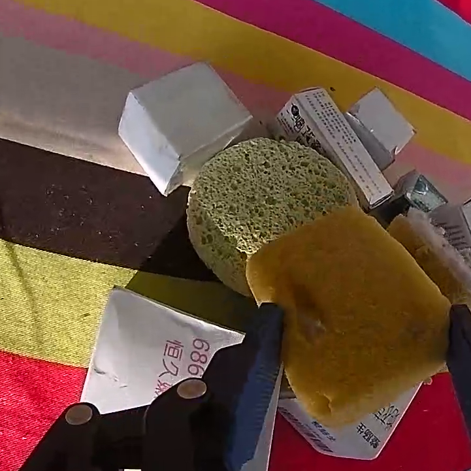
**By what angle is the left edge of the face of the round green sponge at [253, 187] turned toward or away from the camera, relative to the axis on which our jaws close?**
Toward the camera by 20 deg

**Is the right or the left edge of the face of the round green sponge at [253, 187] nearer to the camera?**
The left edge

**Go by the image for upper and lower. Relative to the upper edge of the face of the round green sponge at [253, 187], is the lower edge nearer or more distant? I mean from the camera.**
Nearer

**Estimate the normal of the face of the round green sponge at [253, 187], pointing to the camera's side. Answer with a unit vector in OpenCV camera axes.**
(0.08, -0.44, -0.90)

